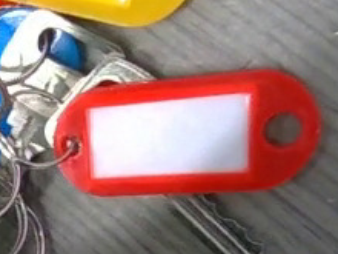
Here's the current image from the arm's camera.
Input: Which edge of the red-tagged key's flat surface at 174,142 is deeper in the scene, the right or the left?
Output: Left.
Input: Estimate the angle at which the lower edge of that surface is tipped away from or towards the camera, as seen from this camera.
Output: Away by 11°.
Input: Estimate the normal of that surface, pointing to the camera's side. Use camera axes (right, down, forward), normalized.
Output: (-0.20, 0.16, -0.97)
